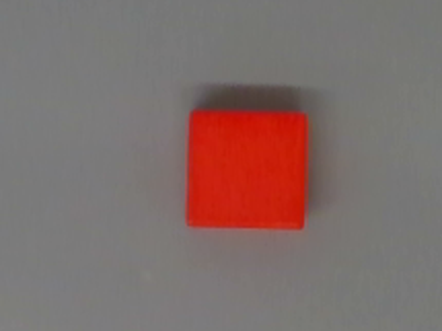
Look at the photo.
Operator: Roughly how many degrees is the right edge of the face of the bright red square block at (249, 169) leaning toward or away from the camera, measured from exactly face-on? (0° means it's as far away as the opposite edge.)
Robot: away by 4 degrees
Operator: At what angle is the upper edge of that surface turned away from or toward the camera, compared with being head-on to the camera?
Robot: away by 2 degrees
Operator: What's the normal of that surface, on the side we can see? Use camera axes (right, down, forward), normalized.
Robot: (0.05, -0.04, -1.00)
